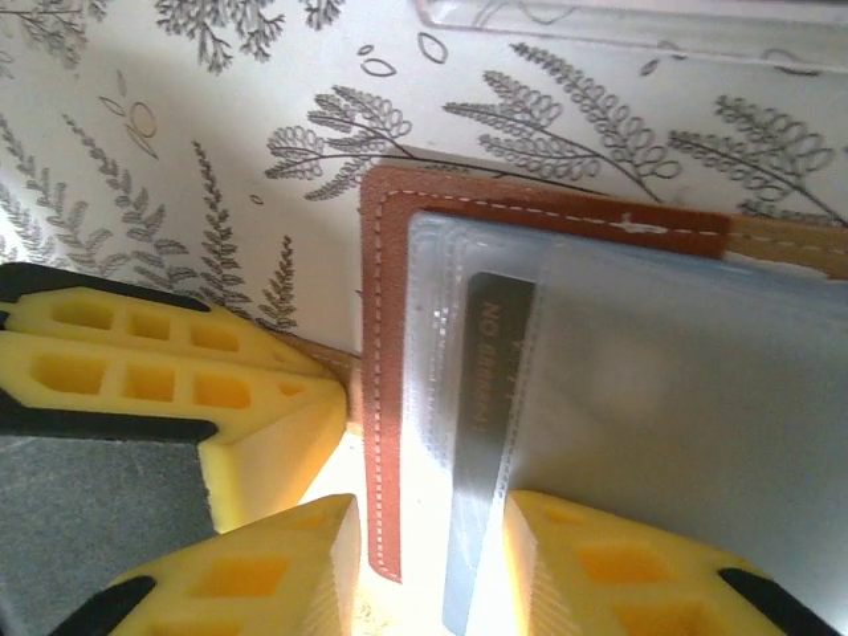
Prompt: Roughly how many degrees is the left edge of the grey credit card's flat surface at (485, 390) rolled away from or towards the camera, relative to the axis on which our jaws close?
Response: 34° away from the camera

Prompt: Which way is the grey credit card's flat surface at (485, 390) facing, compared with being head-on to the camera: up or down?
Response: Down

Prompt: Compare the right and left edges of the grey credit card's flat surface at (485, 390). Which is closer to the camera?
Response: The right edge

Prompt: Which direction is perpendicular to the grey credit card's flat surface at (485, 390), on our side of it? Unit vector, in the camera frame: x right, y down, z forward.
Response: [-0.56, 0.35, -0.75]

